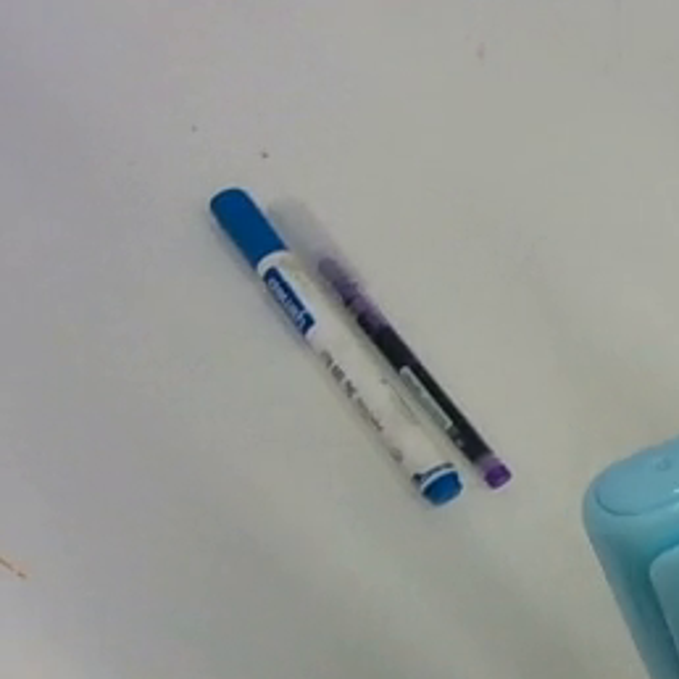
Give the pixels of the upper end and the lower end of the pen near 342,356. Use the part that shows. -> 220,193 and 449,499
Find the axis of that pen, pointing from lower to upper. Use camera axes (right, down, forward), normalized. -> (-0.50, -0.74, 0.44)
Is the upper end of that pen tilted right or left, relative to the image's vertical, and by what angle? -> 37° left
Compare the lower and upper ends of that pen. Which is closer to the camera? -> Lower
